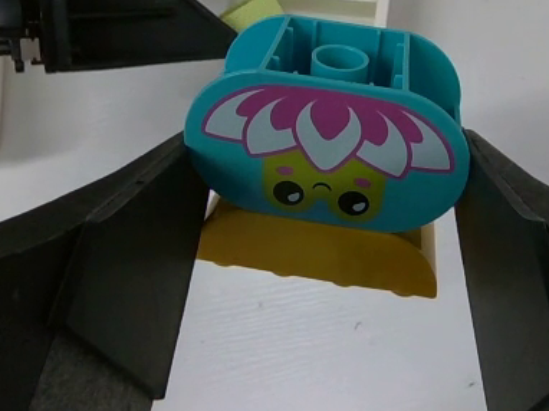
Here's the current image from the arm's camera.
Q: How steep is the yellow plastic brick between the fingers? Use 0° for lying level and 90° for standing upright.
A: 9 degrees
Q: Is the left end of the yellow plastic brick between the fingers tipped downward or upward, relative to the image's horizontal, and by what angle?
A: Up by 10 degrees
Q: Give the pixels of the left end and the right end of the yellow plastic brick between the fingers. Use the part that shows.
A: column 201, row 231 and column 438, row 274
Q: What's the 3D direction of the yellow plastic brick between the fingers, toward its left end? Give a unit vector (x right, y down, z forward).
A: x=-0.98, y=-0.19, z=0.11
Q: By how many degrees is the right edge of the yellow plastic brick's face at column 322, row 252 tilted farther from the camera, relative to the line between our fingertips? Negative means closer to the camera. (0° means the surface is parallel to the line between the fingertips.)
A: -3
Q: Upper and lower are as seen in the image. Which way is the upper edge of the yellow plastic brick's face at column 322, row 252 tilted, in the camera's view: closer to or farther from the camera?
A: Closer
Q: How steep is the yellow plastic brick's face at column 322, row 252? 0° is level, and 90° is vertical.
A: 25 degrees
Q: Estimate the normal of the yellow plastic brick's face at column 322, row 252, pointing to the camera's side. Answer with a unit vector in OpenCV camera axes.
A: x=-0.18, y=0.44, z=-0.88
